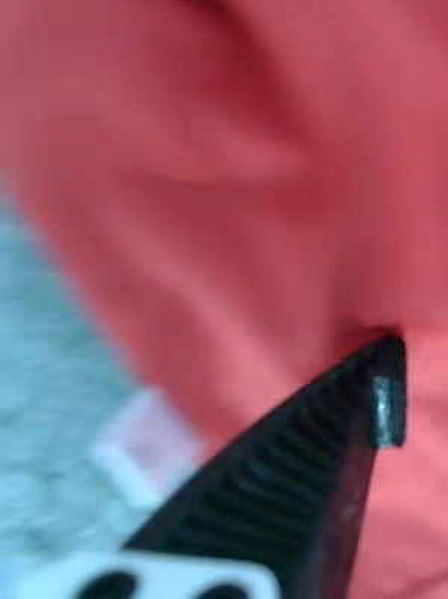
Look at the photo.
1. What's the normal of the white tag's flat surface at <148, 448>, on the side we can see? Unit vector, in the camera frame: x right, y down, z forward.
x=-0.33, y=0.30, z=-0.89
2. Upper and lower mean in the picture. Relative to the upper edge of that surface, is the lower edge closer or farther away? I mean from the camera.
farther away
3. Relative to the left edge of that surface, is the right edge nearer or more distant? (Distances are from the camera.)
nearer
